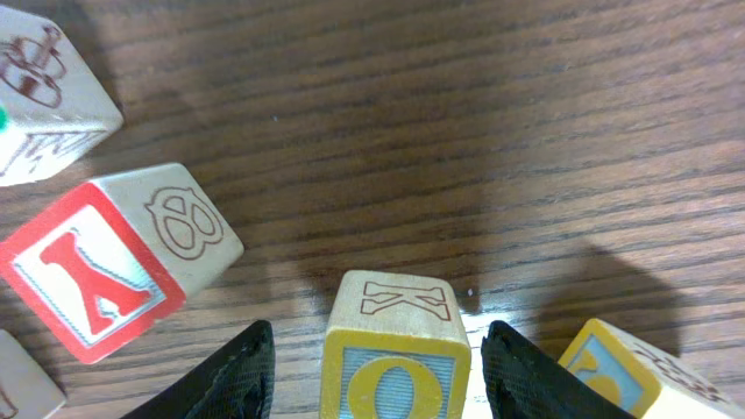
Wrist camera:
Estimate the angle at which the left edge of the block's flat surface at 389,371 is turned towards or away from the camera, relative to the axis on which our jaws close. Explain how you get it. Normal (right, down, forward): x=-0.05, y=0.22, z=-0.97
Line between the fingertips: x=1.00, y=0.01, z=-0.01
Result: Away by 2°
